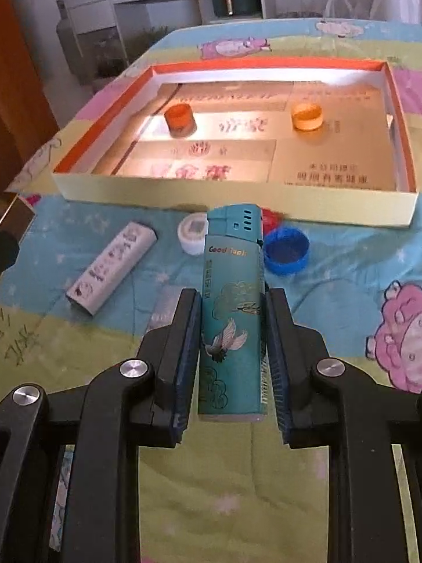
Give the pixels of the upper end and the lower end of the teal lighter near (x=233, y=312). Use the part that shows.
(x=235, y=203) and (x=230, y=420)
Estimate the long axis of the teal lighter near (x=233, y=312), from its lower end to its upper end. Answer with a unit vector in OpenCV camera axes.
[0.05, -0.90, 0.43]
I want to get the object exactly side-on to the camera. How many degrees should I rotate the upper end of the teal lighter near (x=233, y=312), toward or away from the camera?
turn it 23° toward the camera
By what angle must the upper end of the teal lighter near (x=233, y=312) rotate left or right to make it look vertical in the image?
turn it 1° left
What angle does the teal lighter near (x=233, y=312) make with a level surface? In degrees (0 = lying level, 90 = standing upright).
8°
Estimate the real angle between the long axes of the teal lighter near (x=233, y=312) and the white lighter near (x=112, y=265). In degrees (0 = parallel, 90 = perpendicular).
29°
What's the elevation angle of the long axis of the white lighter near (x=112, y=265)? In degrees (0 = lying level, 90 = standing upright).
0°
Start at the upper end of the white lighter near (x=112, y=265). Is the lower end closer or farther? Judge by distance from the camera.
closer
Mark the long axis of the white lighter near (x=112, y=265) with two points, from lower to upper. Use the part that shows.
(x=76, y=307) and (x=148, y=225)
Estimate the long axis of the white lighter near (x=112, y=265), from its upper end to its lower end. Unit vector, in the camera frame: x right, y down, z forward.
[-0.53, 0.75, -0.39]
